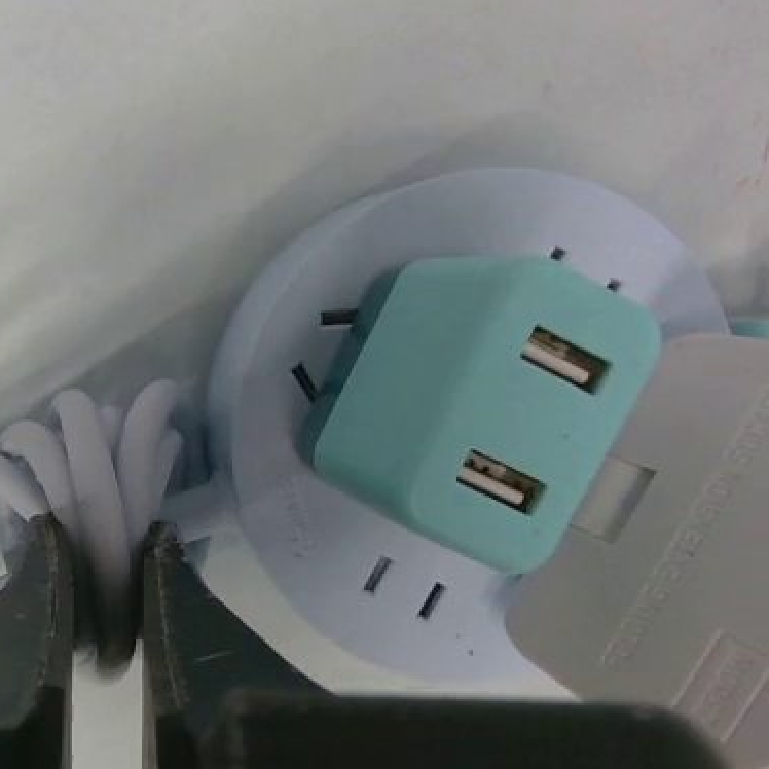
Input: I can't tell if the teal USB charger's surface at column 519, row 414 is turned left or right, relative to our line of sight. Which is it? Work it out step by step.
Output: Normal (right, down, forward): [0.34, 0.11, -0.93]
Result: Right.
